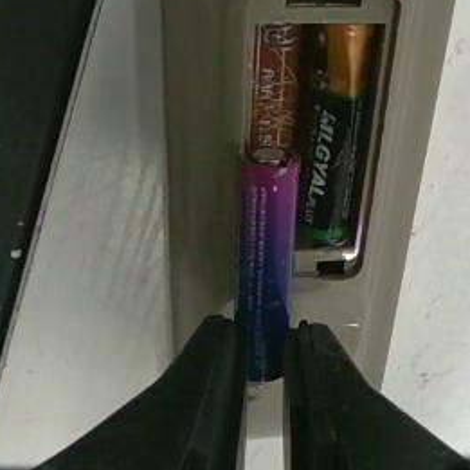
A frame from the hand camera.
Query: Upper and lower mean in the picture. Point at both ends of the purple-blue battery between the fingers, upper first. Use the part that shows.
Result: column 274, row 148 and column 259, row 383
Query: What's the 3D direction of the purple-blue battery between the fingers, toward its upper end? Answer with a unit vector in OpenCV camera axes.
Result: (0.05, -0.94, -0.35)
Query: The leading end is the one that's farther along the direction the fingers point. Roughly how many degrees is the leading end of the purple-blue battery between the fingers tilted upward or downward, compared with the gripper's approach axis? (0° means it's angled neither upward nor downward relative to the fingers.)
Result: up by 60°
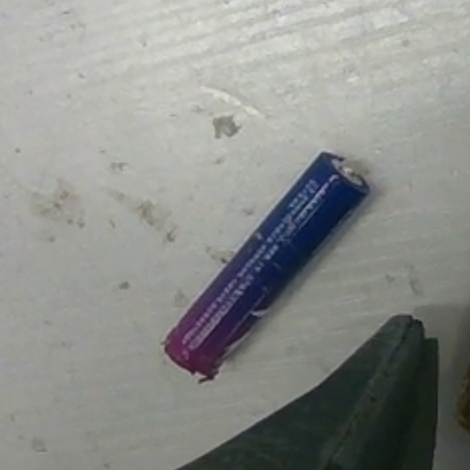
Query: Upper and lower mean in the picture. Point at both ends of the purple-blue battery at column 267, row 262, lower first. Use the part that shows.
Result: column 178, row 364 and column 352, row 166
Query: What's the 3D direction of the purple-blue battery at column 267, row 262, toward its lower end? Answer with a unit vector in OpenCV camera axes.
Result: (-0.60, 0.73, 0.33)
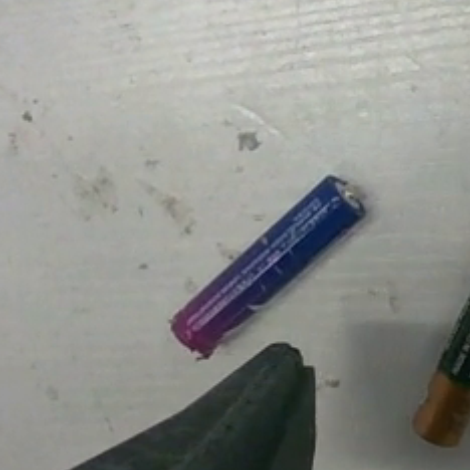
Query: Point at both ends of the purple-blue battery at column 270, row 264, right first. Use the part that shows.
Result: column 353, row 186 and column 183, row 344
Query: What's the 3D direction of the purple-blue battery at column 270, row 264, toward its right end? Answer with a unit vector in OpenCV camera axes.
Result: (0.67, -0.66, -0.35)
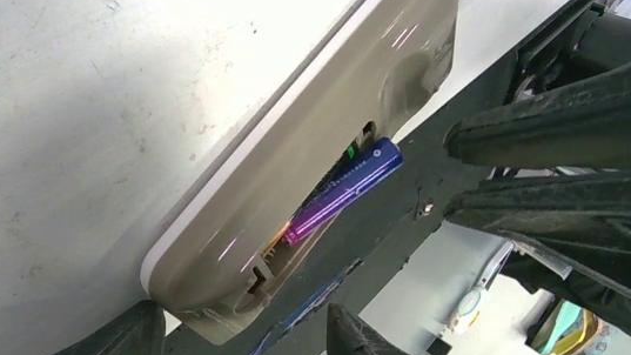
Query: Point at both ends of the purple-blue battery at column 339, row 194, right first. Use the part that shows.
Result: column 397, row 147 and column 284, row 239
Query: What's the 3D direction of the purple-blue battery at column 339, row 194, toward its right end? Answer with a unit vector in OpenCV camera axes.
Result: (0.76, -0.60, 0.26)
